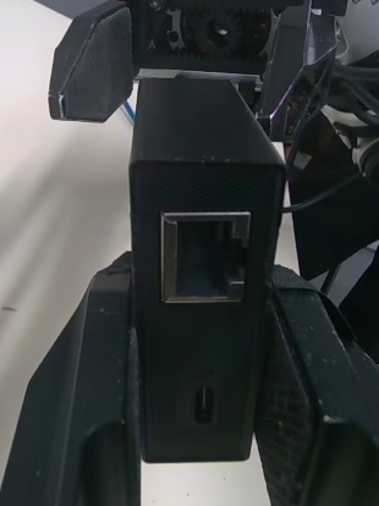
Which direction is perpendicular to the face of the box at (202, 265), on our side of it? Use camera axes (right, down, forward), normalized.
(0.06, 0.35, -0.94)
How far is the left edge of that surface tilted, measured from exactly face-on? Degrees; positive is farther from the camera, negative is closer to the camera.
-5
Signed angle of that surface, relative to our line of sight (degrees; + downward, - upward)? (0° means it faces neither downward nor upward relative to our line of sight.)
22
